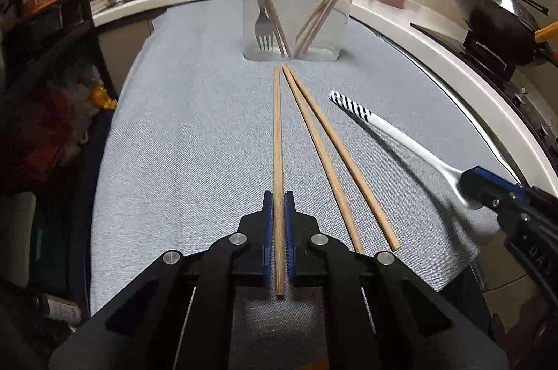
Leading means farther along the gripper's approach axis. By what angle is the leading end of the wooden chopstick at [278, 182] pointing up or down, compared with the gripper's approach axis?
Up by 32 degrees

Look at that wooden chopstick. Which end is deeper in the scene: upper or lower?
Upper

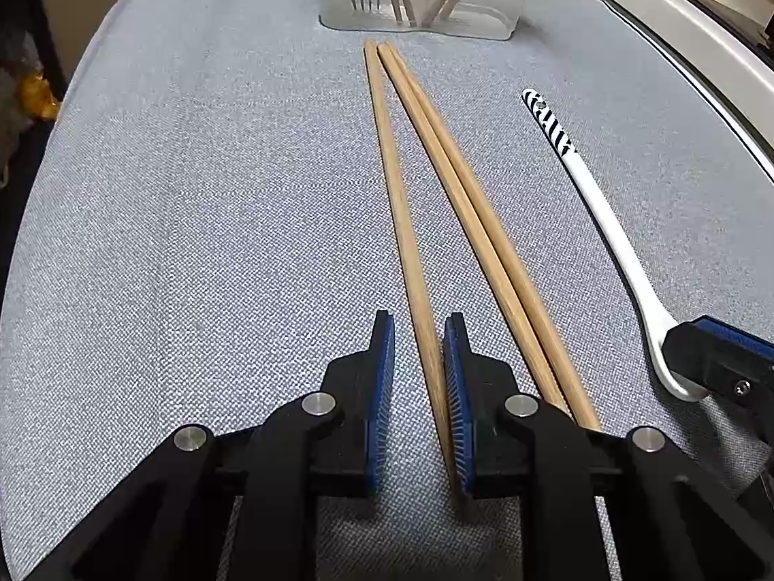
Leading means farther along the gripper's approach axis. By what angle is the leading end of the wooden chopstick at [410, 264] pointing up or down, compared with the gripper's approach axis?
Up by 37 degrees

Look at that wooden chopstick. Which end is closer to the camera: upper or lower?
Lower

